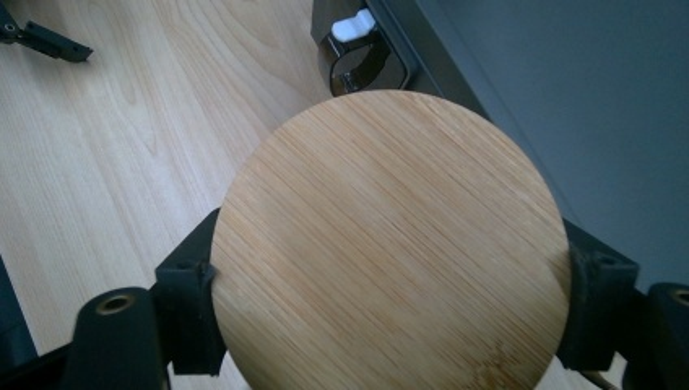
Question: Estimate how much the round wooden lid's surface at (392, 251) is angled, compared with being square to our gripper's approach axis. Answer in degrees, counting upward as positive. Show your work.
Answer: Normal (right, down, forward): (0.00, -0.12, -0.99)
Fingers: (-0.01, -0.31, 0.95)
Result: 25

